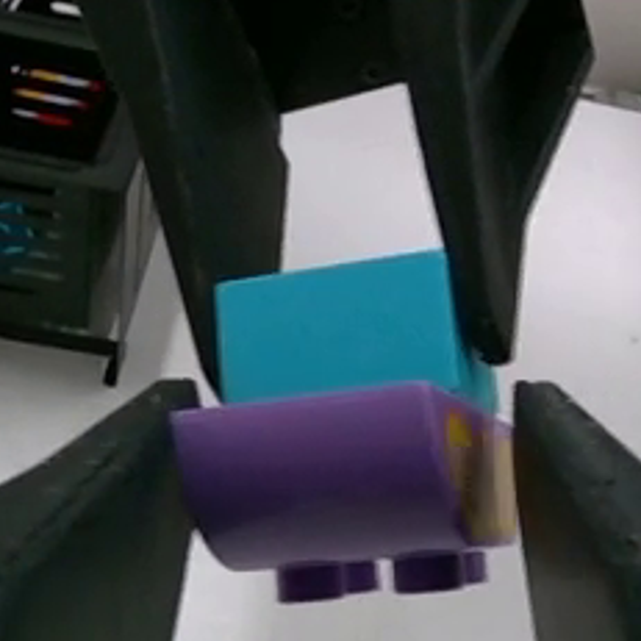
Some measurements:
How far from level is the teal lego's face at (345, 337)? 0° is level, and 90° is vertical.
44°
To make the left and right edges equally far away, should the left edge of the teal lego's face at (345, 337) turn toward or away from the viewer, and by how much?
Turn it 15° toward the viewer
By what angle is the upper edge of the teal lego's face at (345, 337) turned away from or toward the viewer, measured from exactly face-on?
3° away from the viewer
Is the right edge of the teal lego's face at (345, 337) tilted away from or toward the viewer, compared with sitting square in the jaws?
Toward the viewer
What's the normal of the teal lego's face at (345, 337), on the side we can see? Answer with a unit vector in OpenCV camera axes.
(-0.28, -0.07, -0.96)
